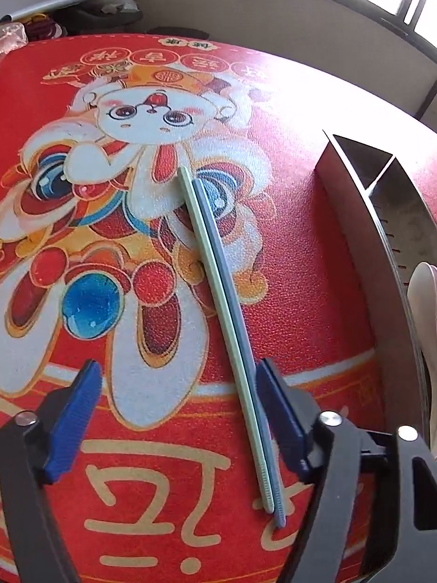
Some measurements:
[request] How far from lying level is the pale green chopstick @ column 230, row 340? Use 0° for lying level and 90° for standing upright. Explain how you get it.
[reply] Ends: lower column 270, row 513; upper column 179, row 166
Axis, upper to lower (right, down, forward): (0.26, 0.91, -0.34)
Up: (0.21, -0.40, -0.89)
Result: 1 degree.
